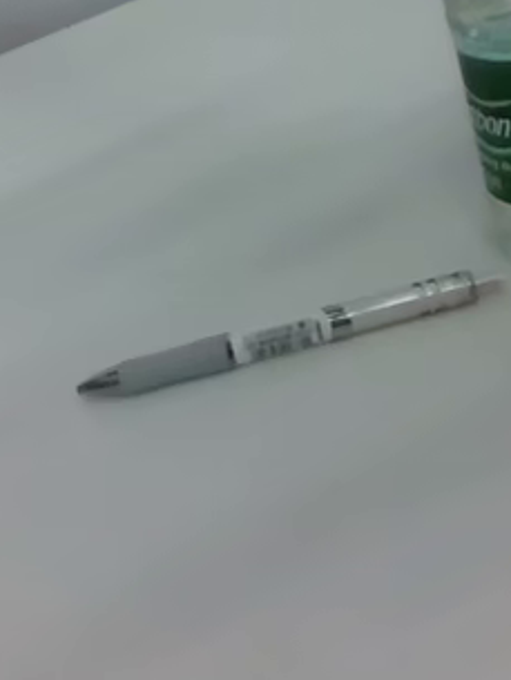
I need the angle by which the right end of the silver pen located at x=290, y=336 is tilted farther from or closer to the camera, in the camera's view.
5 degrees closer to the camera.

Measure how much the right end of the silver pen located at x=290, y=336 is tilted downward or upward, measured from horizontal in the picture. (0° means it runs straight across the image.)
15 degrees upward.

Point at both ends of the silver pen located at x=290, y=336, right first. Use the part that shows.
x=500, y=279 and x=79, y=393

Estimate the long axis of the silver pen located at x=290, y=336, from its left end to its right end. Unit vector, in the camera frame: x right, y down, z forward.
[0.96, -0.26, -0.12]

